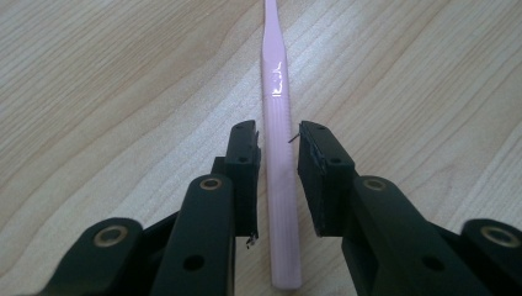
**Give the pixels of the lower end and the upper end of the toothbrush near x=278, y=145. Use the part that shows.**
x=287, y=289 and x=269, y=0

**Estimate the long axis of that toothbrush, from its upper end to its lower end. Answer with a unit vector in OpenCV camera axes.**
(0.05, 0.99, -0.16)

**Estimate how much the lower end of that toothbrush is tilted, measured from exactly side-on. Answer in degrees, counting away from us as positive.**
-13

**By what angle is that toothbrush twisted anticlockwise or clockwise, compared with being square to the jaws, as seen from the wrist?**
3° anticlockwise

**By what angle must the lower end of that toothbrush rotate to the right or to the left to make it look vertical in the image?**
turn it 4° left

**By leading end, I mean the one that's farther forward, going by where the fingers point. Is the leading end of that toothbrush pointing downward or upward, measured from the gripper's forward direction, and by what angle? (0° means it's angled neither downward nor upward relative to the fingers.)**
63° up

